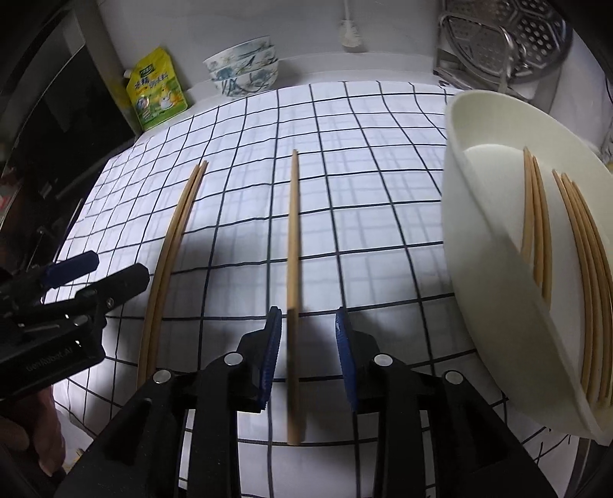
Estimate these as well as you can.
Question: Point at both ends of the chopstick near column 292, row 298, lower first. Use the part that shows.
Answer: column 293, row 445 and column 296, row 149

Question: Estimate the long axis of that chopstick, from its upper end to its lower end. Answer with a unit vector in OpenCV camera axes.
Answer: (0.01, 0.85, -0.53)

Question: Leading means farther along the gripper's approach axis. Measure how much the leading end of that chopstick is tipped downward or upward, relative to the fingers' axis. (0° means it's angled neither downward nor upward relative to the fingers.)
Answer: 46 degrees upward

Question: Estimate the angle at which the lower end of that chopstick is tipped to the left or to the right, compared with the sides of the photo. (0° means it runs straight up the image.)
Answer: 0 degrees

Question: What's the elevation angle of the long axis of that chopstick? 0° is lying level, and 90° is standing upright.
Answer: 0 degrees

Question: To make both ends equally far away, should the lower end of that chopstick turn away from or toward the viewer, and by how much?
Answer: Turn it 31 degrees away from the viewer

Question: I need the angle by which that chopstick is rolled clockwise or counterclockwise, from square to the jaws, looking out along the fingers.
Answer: 1 degree counterclockwise

